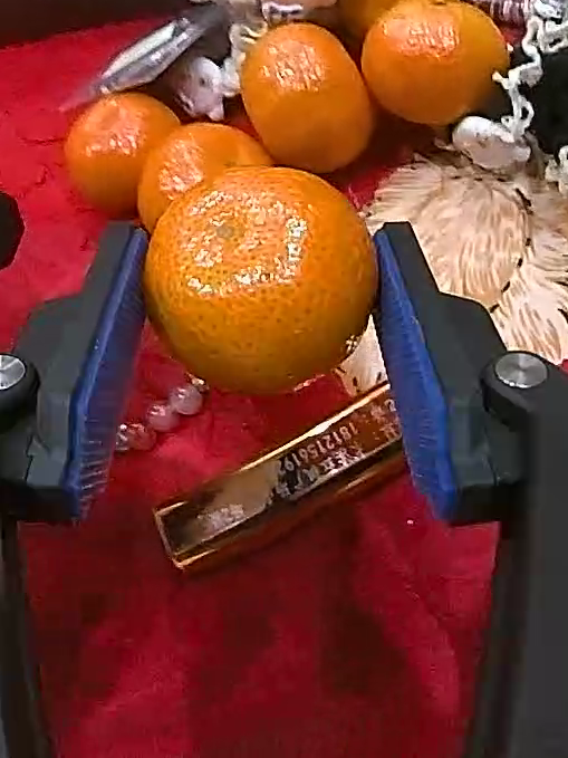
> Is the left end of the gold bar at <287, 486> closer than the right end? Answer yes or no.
no
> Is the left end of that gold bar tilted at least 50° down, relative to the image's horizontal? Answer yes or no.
no
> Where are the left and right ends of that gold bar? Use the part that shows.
<162, 546> and <408, 415>
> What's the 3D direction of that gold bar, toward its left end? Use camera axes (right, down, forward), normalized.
x=-0.85, y=0.51, z=0.09
